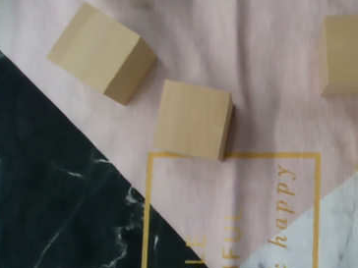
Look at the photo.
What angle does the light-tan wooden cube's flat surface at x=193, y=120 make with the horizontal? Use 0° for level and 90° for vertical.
1 degree

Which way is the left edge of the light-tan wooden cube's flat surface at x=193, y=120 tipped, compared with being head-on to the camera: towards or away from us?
away from us

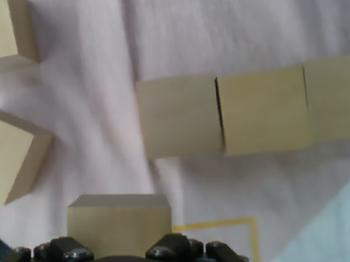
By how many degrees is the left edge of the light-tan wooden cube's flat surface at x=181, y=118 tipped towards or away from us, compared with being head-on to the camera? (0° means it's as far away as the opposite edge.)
1 degree towards us

